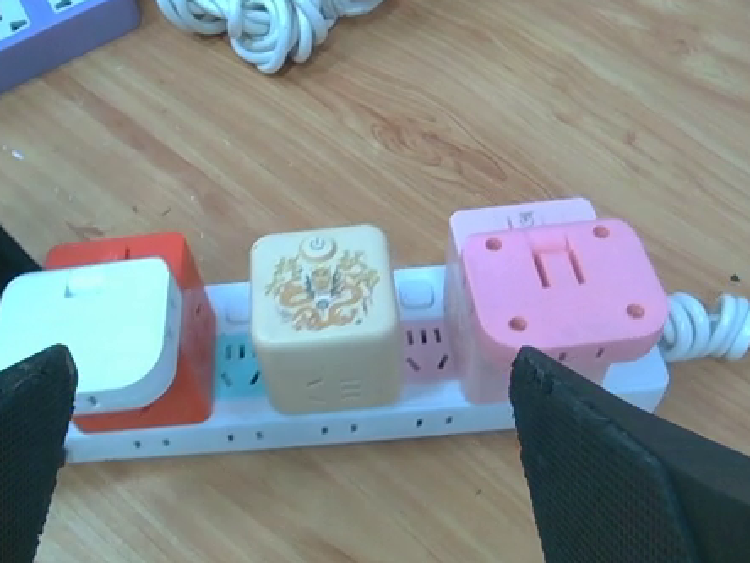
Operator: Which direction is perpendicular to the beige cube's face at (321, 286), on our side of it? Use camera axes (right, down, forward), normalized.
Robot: [-0.03, -0.46, -0.89]
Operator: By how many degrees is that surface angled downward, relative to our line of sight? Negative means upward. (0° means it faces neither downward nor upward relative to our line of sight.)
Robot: -27
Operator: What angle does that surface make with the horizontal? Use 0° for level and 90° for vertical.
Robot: 4 deg
